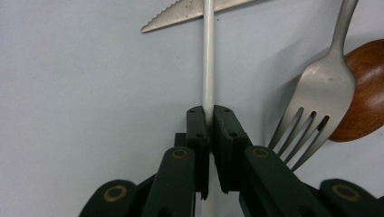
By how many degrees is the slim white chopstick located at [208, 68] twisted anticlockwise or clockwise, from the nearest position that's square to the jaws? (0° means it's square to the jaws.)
0°.
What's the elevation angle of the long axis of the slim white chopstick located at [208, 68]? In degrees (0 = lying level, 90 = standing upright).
2°.
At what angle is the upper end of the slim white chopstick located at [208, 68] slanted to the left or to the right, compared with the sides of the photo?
Right by 1°.
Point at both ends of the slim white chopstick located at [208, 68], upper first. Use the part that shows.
[209, 0] and [207, 129]
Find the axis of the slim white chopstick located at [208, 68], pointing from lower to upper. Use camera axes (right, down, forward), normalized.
x=0.01, y=-0.99, z=-0.12
